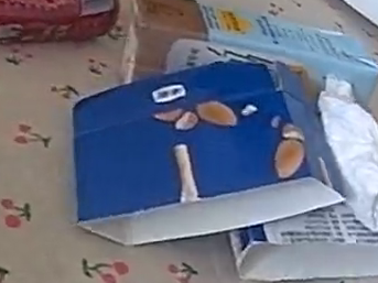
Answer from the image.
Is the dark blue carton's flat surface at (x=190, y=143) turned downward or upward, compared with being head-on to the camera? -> Up.
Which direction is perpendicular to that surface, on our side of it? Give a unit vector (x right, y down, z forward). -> x=-0.17, y=-0.66, z=-0.73
